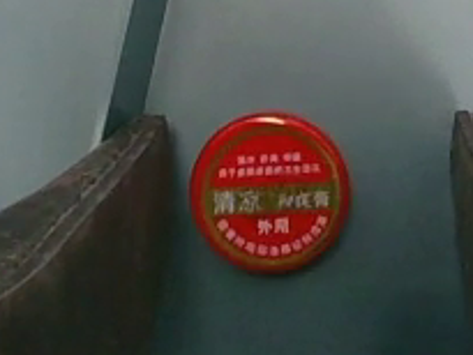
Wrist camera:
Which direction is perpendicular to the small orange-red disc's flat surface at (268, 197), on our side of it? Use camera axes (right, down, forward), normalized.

(-0.08, 0.11, -0.99)

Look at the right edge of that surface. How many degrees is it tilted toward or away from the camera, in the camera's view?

toward by 3 degrees

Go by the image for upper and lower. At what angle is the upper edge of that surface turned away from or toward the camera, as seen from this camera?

toward by 8 degrees

